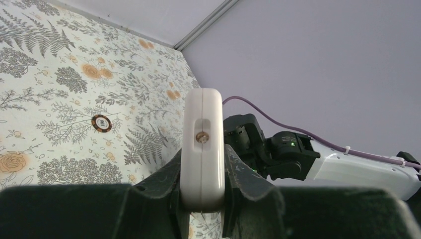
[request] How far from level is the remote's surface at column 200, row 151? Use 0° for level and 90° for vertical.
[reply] 56°
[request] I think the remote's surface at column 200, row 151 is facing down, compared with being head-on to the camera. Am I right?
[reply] No
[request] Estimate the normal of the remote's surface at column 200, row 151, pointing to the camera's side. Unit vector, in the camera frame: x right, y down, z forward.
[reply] x=0.04, y=-0.29, z=-0.96
